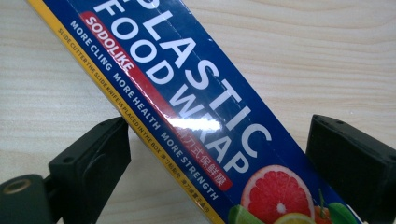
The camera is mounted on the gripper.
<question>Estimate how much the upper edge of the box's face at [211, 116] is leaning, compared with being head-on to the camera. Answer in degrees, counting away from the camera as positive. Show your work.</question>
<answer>Normal (right, down, forward): x=0.22, y=-0.17, z=-0.96
Result: 9</answer>
